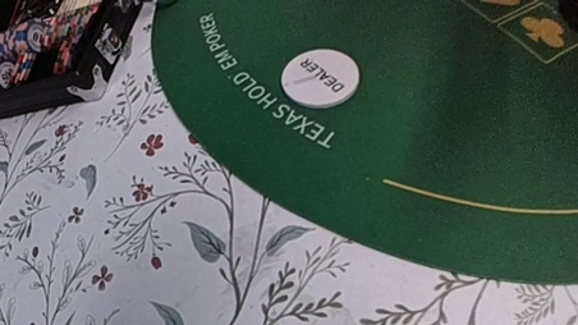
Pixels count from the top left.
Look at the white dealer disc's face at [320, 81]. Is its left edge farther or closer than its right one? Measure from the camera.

farther

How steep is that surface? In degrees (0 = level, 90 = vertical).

0 degrees

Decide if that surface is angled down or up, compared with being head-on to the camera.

up

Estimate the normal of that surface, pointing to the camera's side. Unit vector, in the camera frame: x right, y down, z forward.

(-0.20, -0.55, -0.81)

